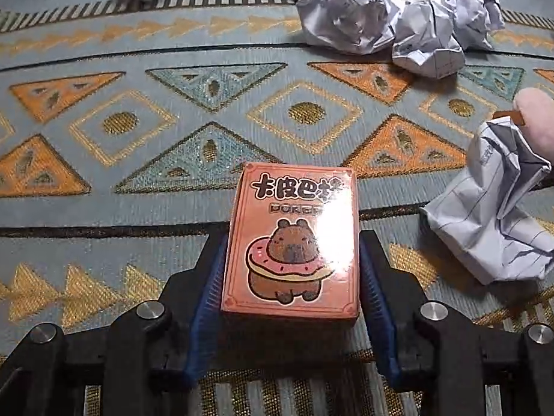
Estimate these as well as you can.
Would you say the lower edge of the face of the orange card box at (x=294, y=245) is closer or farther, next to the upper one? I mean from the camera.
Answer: closer
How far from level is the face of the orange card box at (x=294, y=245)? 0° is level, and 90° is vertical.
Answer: 4°
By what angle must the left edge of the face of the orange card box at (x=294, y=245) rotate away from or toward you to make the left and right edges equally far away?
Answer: turn it away from me by 4°
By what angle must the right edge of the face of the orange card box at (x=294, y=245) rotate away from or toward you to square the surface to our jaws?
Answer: turn it toward me by 2°
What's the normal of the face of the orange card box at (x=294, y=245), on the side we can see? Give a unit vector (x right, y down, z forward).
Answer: [0.02, -0.47, -0.88]
